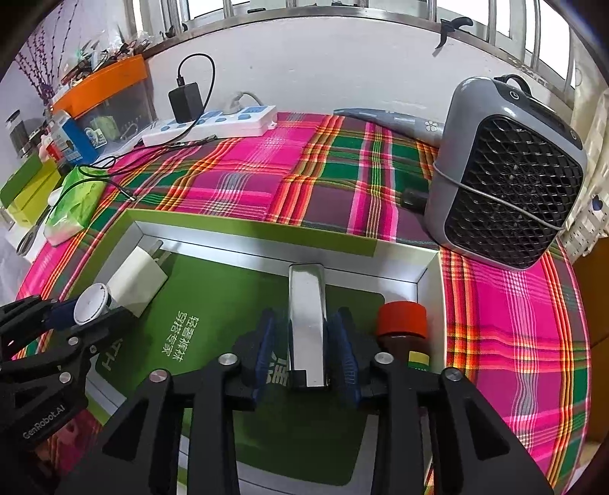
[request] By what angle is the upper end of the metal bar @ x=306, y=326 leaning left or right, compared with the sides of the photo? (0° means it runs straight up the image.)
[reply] left by 1 deg
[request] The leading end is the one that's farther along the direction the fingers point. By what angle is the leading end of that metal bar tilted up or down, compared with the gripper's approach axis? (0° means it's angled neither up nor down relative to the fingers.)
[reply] up by 38 deg
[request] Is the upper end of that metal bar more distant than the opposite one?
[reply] yep
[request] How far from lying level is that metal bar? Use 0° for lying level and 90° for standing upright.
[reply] 1 deg
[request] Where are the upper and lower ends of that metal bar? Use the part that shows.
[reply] x=305, y=263 and x=307, y=389
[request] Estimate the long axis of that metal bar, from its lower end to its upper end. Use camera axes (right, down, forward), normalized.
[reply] (-0.01, -0.78, 0.63)
